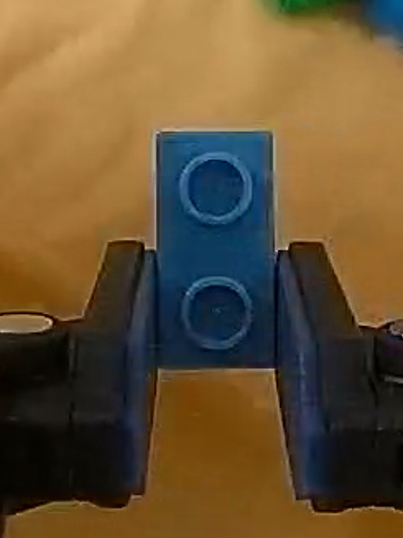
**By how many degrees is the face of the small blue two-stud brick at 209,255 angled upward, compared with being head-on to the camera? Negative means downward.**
7

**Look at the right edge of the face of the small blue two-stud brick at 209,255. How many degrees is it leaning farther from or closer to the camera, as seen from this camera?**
1 degree farther

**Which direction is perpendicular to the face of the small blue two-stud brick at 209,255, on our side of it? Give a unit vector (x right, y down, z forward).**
x=0.01, y=-0.11, z=-0.99

